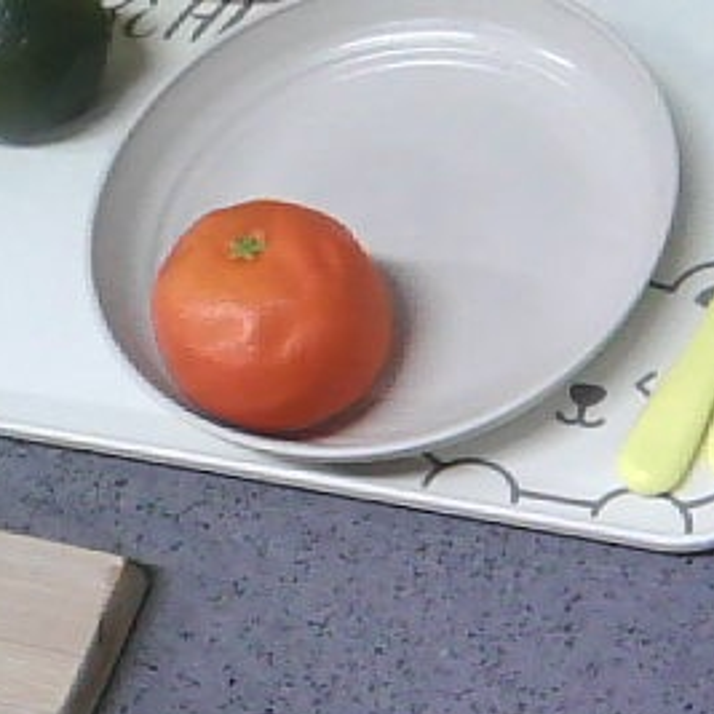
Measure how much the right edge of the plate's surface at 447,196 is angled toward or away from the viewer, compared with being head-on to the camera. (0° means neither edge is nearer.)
Toward the viewer by 16°

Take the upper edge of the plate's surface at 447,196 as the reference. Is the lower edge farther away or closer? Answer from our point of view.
Closer

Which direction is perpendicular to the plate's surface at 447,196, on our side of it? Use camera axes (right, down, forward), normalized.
x=-0.27, y=-0.56, z=-0.78

